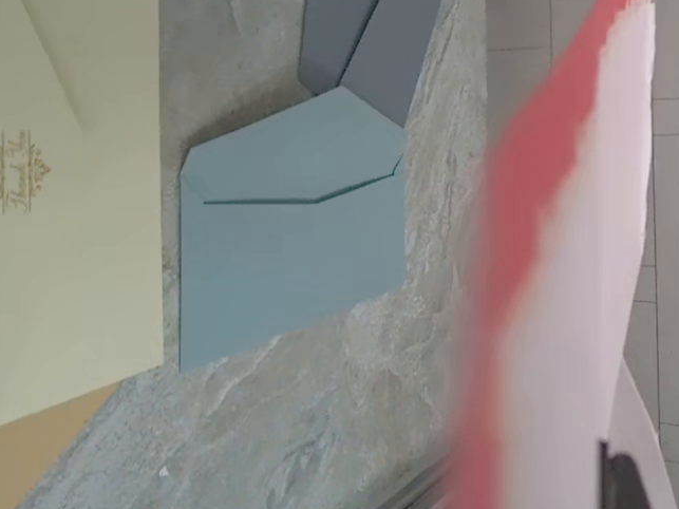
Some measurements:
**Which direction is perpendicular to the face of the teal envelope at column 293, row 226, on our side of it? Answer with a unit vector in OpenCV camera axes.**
x=0.75, y=0.12, z=-0.65

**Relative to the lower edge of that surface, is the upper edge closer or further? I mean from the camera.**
Closer

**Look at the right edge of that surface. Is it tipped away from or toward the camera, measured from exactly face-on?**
Away

